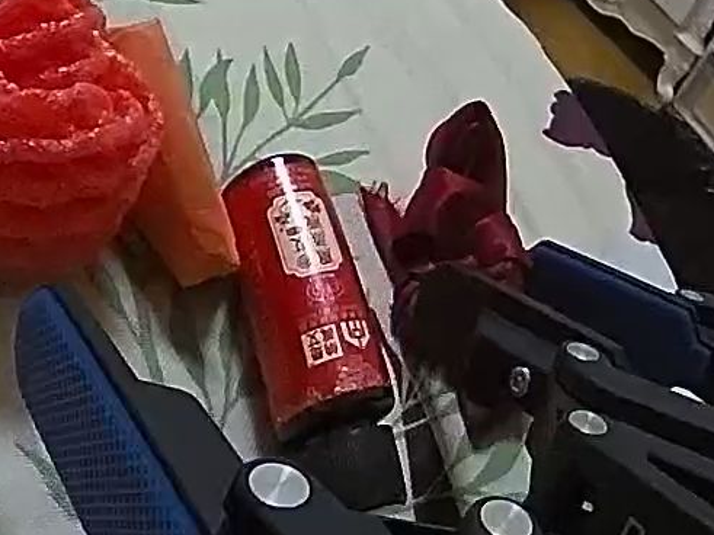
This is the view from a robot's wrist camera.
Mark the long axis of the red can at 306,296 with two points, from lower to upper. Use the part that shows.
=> 338,434 and 265,159
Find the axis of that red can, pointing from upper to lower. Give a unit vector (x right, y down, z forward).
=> [0.32, 0.87, -0.37]
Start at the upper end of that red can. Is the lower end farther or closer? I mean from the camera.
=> Closer.
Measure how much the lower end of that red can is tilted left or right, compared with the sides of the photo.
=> 15 deg right.
